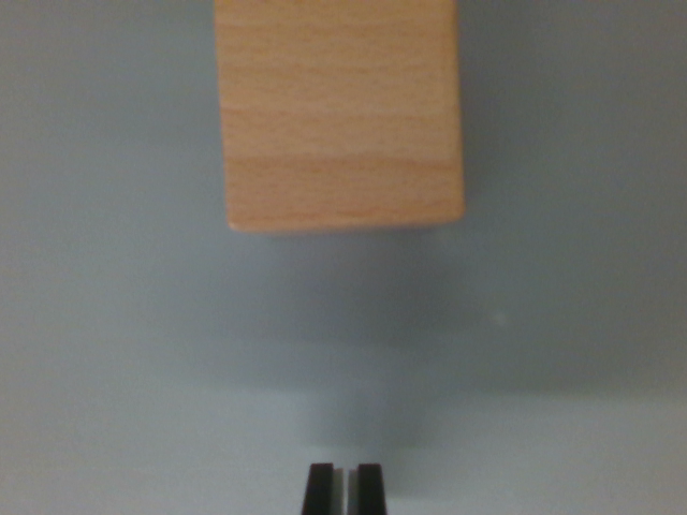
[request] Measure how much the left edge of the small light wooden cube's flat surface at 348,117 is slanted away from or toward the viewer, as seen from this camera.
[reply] 1 degree away
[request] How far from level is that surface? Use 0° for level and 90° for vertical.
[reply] 1 degree
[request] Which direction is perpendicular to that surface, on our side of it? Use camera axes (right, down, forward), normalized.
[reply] [-0.03, 0.03, -1.00]
